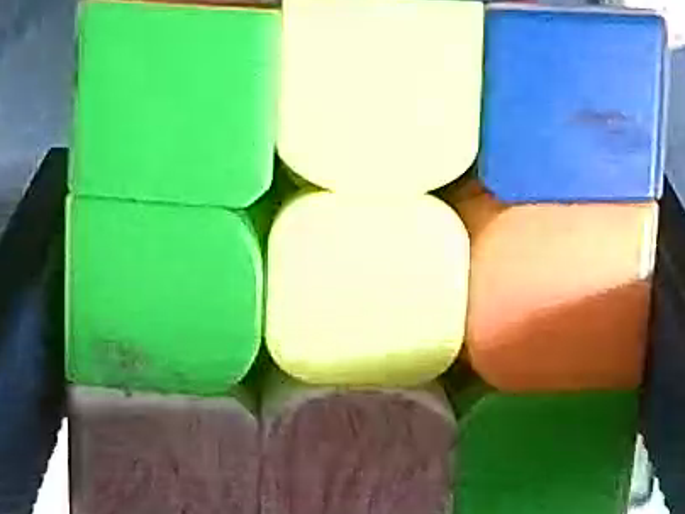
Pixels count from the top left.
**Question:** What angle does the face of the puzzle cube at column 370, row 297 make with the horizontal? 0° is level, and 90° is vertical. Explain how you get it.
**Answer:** Normal (right, down, forward): (0.06, 0.25, -0.97)
Up: (0.23, -0.07, -0.97)
Result: 21 deg

